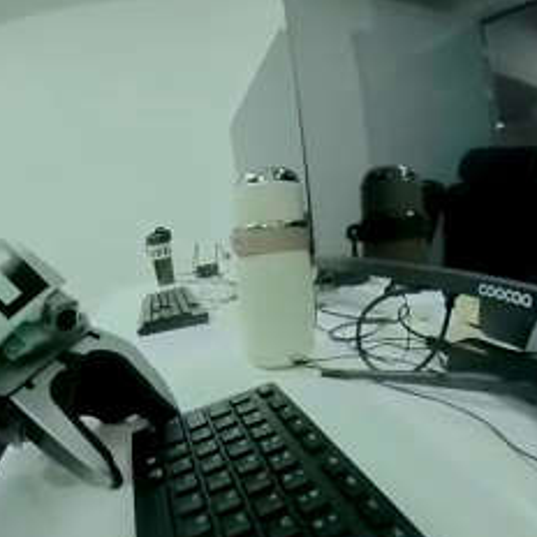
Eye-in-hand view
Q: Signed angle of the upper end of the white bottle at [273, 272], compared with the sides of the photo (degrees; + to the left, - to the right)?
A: 5
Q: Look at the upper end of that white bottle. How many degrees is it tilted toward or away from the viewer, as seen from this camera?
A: toward the viewer by 6 degrees
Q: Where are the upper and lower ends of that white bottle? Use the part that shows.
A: [264, 170] and [281, 367]
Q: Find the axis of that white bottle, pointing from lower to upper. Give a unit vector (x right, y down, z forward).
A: [-0.09, -0.99, -0.08]
